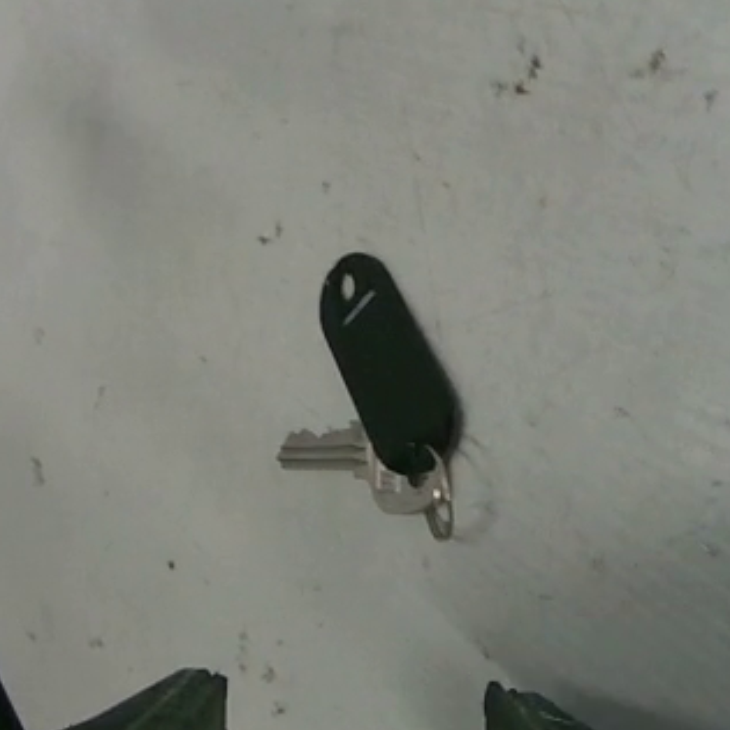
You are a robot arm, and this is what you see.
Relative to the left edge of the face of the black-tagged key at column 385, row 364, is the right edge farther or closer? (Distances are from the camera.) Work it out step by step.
Normal (right, down, forward): (-0.73, 0.00, -0.68)
Result: Closer.
